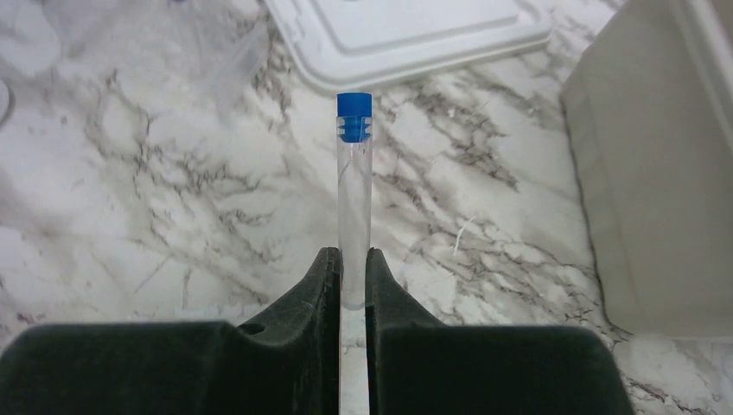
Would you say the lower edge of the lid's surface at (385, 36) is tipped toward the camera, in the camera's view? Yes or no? Yes.
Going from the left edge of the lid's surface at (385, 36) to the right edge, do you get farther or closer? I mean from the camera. Farther.
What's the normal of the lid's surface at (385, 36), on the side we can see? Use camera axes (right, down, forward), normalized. [0.20, -0.36, -0.91]
